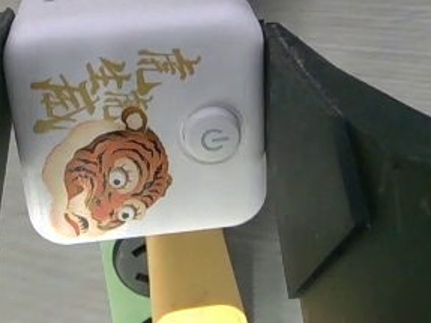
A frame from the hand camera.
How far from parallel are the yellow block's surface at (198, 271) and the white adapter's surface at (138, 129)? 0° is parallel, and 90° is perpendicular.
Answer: 86°.
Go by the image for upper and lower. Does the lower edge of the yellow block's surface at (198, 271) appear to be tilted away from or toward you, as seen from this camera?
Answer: Toward.
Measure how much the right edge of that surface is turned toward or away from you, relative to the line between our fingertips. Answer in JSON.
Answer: {"direction": "toward", "degrees": 7}
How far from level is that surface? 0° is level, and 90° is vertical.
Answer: 85°.
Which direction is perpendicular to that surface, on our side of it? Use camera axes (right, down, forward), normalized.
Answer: x=-0.06, y=-0.79, z=-0.61
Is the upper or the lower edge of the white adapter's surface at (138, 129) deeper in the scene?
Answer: Lower.
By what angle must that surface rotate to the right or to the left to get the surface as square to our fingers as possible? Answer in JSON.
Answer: {"turn": "left", "degrees": 3}
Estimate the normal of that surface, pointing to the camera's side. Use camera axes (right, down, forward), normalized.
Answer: x=0.14, y=0.54, z=-0.83
